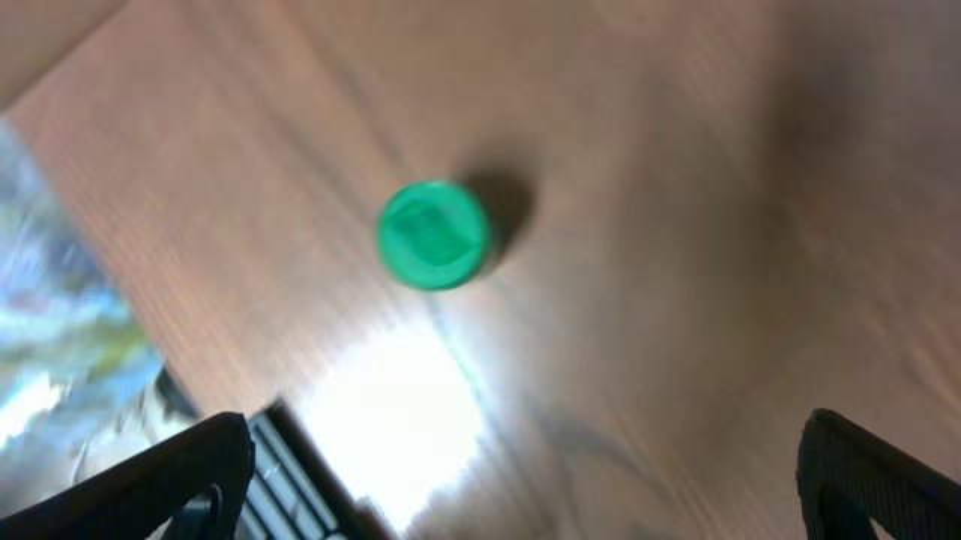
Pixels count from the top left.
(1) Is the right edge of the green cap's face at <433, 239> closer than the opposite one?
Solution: Yep.
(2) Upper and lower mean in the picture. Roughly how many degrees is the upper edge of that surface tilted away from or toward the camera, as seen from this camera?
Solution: 5 degrees away.
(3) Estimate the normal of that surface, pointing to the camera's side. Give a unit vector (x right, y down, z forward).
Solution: [-0.10, -0.02, -0.99]
